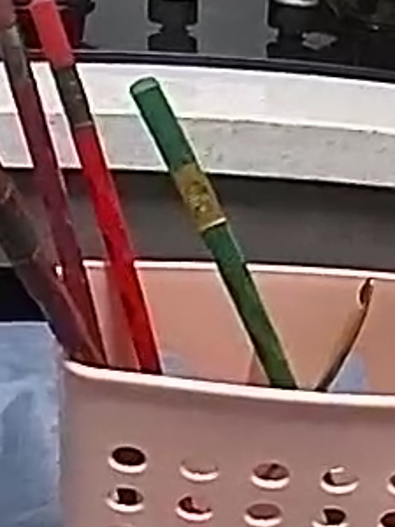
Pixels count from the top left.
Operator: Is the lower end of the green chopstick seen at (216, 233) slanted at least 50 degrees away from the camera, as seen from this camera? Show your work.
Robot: Ends: lower (287, 391); upper (138, 79)
Axis, upper to lower (right, down, forward): x=0.38, y=0.81, z=0.45
Result: no
